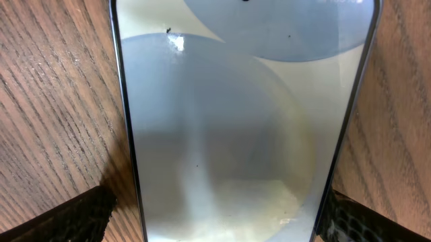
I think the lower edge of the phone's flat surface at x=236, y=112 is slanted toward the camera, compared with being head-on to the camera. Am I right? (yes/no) no
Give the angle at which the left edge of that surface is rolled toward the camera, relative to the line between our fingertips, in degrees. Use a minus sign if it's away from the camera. 0
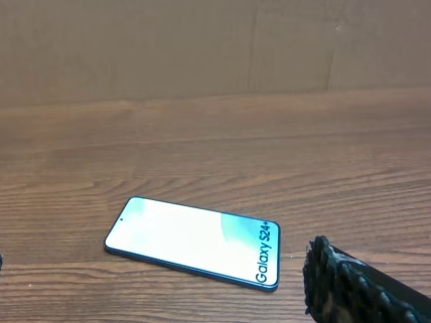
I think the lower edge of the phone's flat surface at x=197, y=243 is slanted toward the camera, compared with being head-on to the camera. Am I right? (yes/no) yes
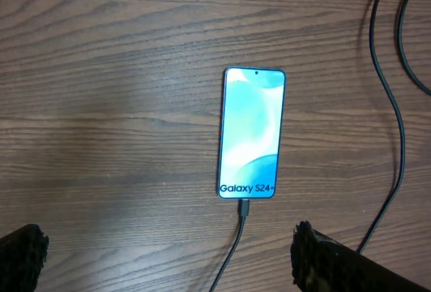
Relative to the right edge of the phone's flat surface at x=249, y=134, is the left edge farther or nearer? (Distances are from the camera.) nearer
